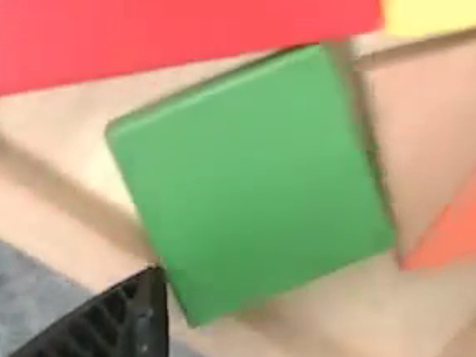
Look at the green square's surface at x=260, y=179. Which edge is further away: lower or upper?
the lower edge
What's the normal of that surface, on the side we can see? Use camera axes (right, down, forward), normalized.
x=0.04, y=0.41, z=-0.91
